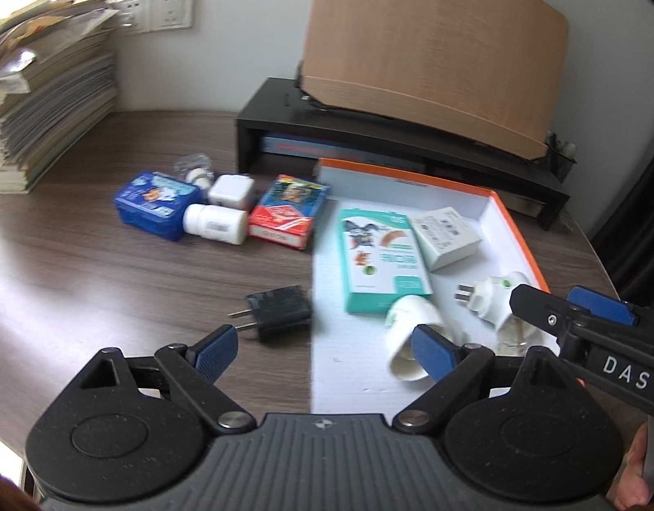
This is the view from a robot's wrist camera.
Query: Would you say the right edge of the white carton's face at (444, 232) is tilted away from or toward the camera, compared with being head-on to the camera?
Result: away
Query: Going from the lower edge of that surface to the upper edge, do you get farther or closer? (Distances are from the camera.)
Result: farther
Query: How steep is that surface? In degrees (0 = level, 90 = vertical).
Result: 0 deg
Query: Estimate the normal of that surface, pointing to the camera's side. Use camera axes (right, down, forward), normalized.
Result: x=0.15, y=-0.66, z=-0.74
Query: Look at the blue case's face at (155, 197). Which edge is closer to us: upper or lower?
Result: lower
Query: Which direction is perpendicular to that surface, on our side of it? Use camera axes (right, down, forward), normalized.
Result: x=0.17, y=-0.65, z=-0.74
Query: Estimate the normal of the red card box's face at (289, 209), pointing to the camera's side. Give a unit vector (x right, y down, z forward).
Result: x=0.11, y=-0.67, z=-0.74
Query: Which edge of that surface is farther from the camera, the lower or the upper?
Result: upper
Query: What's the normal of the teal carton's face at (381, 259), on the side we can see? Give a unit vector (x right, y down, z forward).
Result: x=0.13, y=-0.66, z=-0.74
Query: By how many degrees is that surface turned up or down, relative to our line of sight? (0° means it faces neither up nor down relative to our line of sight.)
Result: 42 deg up
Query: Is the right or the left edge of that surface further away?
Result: right
